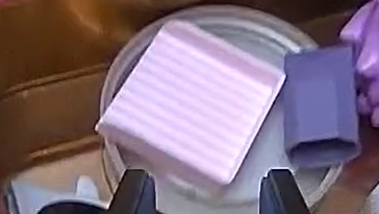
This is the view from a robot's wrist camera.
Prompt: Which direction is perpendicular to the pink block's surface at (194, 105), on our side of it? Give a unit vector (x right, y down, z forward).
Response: x=0.05, y=-0.53, z=-0.84

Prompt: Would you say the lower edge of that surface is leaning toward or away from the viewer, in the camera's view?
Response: toward the viewer

